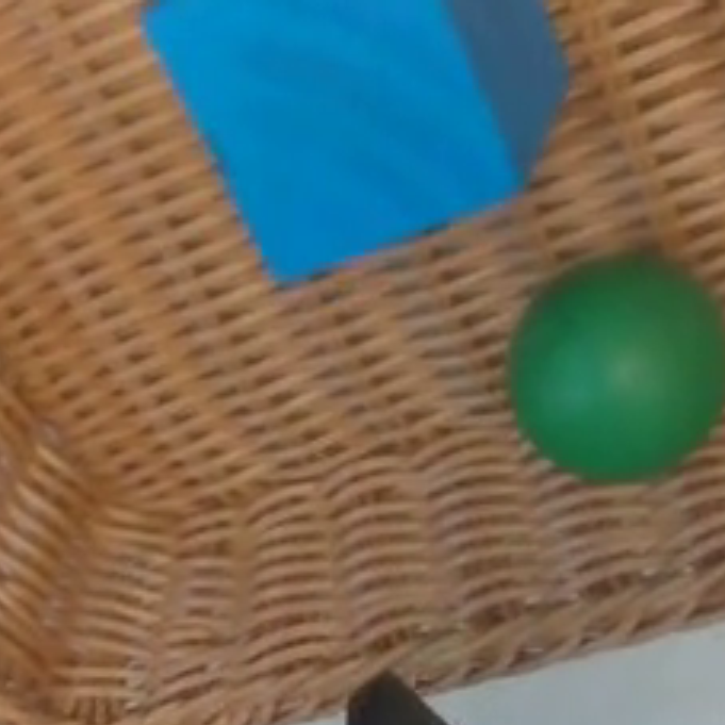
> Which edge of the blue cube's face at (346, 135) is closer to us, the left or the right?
The right edge.
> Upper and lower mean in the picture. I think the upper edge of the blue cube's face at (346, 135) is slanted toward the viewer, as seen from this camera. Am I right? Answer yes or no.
Yes.
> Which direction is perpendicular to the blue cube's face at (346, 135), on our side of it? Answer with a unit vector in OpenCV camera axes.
[-0.22, 0.50, -0.84]
